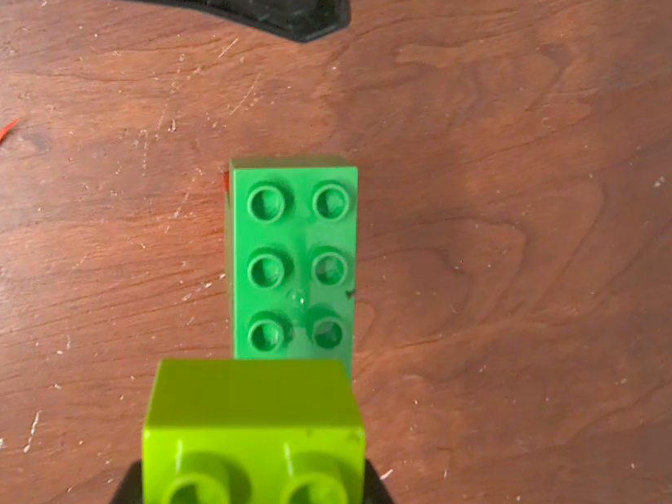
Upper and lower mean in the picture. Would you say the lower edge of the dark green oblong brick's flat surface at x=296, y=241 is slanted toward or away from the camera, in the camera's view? away
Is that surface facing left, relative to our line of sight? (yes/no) no
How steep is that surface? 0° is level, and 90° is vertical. 8°
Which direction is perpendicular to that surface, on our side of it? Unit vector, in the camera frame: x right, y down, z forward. (0.23, 0.17, -0.96)
